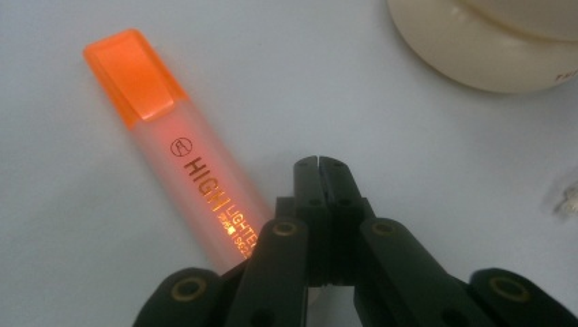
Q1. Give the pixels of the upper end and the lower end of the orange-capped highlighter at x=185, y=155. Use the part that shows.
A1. x=108, y=37 and x=251, y=254

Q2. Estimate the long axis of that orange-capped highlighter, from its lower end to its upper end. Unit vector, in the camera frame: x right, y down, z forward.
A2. (-0.58, -0.80, 0.15)

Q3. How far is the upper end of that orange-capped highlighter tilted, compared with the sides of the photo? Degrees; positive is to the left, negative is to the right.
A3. 33

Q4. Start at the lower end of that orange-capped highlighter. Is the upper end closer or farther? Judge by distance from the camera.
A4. farther

